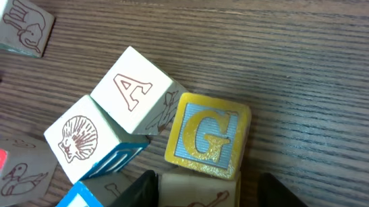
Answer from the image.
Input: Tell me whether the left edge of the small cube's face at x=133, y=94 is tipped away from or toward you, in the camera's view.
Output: away
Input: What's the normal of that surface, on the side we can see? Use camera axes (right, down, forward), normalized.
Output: x=-0.29, y=-0.16, z=-0.94
